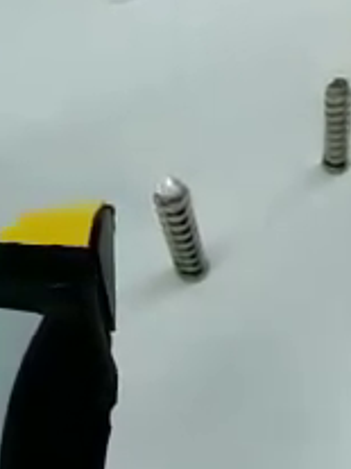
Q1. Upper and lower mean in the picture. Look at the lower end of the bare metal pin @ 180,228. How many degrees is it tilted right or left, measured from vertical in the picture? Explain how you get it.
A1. Ends: lower 196,278; upper 166,177
Result: 17 degrees right.

